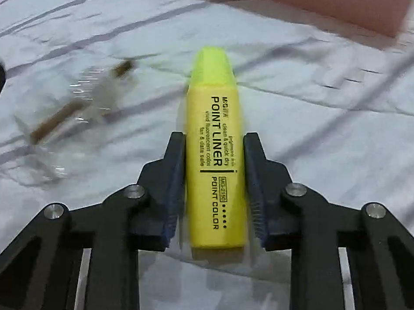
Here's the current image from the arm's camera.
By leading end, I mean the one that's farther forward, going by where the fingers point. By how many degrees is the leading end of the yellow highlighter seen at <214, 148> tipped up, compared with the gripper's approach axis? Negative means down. 40
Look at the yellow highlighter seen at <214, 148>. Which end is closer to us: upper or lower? lower
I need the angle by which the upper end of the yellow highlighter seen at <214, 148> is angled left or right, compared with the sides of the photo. left by 2°
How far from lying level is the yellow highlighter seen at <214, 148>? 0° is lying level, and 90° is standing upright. 6°
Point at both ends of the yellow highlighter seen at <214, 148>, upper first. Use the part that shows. <210, 47> and <218, 248>
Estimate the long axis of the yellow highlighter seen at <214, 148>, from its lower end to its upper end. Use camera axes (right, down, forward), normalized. (-0.02, -0.95, 0.32)
